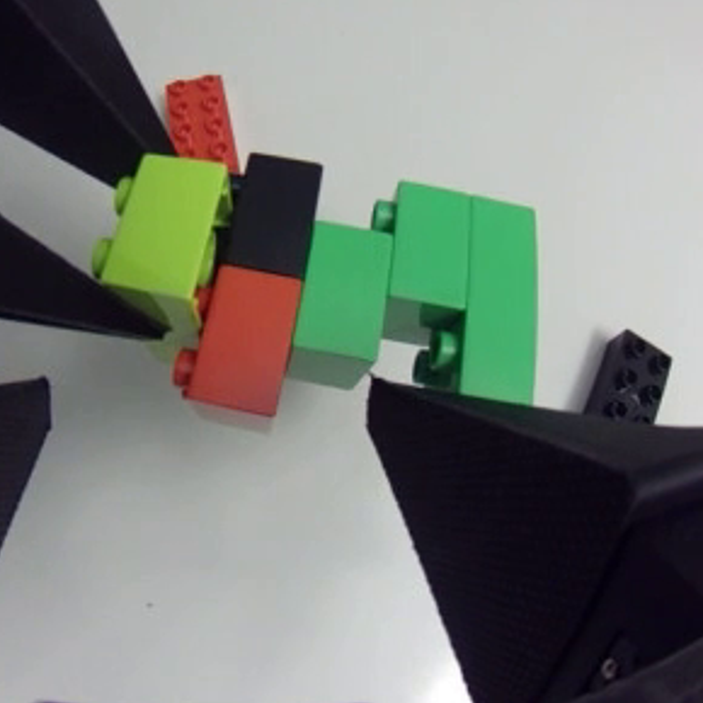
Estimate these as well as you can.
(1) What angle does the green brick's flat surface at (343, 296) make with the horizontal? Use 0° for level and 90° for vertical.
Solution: 3°.
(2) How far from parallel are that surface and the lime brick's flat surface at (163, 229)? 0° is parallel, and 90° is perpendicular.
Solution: 2°.
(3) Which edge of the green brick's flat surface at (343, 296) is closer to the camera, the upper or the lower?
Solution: Lower.
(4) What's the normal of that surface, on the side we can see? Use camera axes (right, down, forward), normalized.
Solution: (0.15, -0.27, -0.95)
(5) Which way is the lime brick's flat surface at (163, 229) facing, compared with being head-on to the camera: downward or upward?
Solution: Up.
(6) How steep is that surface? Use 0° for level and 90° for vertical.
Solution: 3°.
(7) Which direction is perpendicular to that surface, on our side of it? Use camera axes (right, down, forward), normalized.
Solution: (0.14, -0.24, -0.96)
